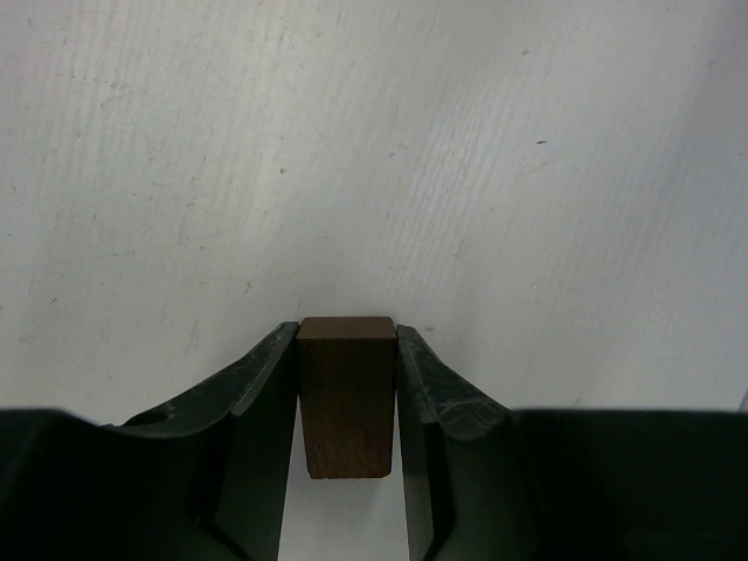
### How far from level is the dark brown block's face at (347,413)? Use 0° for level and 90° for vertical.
15 deg.

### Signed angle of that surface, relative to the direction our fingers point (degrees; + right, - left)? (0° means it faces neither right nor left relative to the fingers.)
1

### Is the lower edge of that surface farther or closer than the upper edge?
Farther.

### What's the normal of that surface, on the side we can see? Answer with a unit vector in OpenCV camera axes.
[0.03, 0.39, -0.92]

